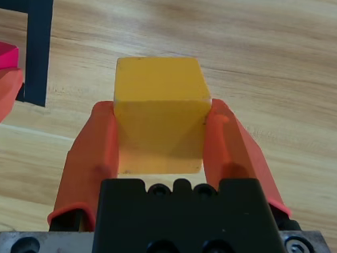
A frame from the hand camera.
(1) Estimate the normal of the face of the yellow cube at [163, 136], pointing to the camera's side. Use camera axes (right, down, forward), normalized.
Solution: (0.07, 0.63, -0.77)
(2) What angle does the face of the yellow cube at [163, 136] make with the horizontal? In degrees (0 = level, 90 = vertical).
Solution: 11°
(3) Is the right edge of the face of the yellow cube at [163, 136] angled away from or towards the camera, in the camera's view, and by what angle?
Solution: 5° away
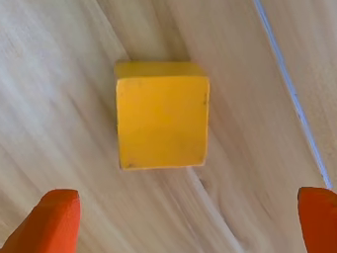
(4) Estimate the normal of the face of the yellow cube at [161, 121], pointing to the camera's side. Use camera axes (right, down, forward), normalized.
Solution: (0.17, 0.30, -0.94)
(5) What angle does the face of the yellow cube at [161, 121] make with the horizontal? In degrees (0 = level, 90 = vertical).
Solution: 1°
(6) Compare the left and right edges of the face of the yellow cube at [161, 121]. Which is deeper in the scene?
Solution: Right
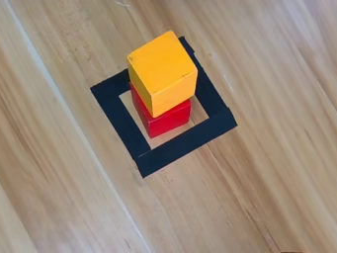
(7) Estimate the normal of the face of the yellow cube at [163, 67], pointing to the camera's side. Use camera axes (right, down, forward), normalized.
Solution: (-0.01, -0.37, -0.93)
